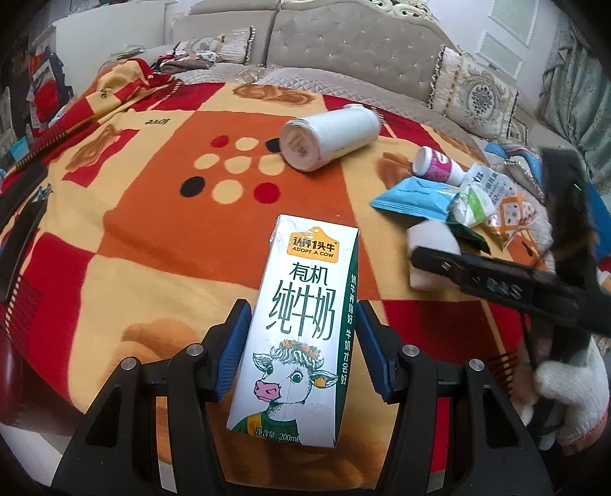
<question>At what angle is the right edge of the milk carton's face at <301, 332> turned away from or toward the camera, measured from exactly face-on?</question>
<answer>Away from the camera by 5°.</answer>
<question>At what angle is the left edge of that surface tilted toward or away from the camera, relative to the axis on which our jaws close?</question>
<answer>Toward the camera by 5°.</answer>
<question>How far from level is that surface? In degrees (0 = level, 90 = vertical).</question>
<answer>6°.</answer>
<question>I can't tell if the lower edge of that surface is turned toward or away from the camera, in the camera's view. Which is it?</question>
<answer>Toward the camera.</answer>
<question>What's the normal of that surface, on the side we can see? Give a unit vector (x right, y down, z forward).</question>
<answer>[0.11, -0.53, -0.84]</answer>
